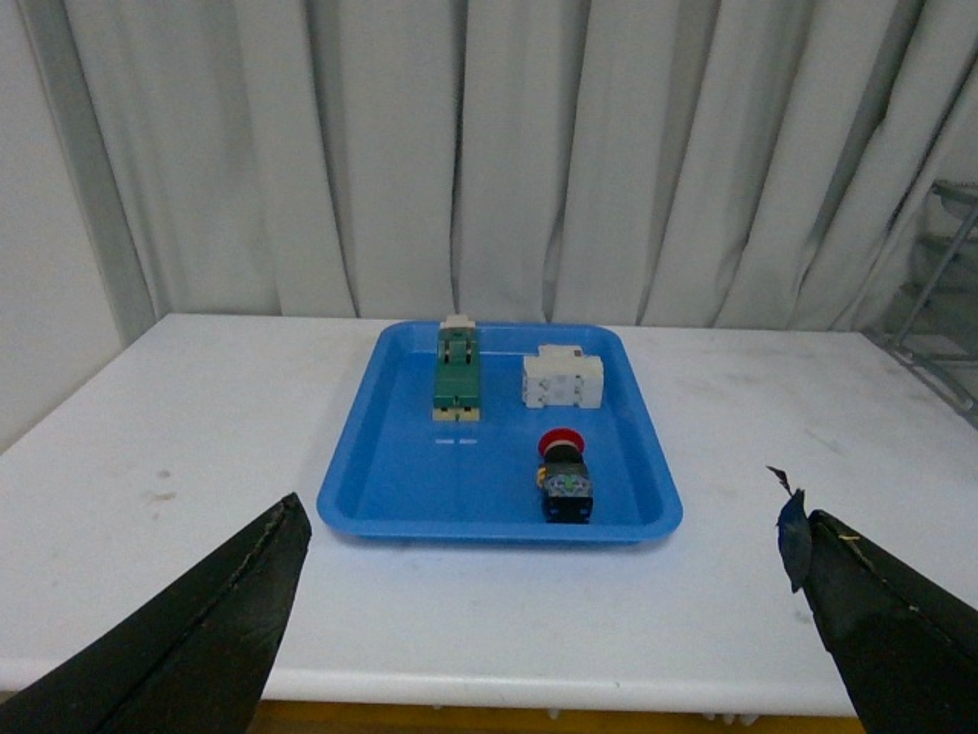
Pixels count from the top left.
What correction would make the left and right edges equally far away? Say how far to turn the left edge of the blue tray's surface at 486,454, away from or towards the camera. Turn it away from the camera by 1°
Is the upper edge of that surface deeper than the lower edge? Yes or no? Yes
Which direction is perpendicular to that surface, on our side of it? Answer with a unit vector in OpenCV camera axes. x=0.01, y=-0.86, z=-0.51
